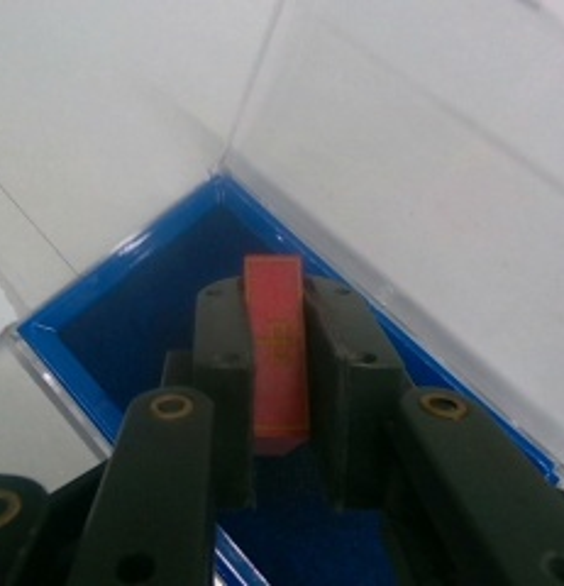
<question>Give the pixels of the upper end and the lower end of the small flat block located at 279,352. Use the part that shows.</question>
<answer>272,253 and 288,455</answer>
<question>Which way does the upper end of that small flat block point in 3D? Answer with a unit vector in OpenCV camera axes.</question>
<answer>x=-0.08, y=-0.90, z=0.42</answer>
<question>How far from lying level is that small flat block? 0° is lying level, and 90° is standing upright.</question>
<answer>1 degree</answer>
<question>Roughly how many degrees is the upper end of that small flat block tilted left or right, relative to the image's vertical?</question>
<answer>5 degrees left</answer>
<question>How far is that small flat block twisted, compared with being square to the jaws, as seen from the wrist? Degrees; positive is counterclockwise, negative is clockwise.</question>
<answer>3</answer>
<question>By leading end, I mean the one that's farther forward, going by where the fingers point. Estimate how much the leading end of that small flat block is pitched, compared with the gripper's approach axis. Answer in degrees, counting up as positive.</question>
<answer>47</answer>
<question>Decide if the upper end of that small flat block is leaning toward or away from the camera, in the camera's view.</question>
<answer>Away</answer>
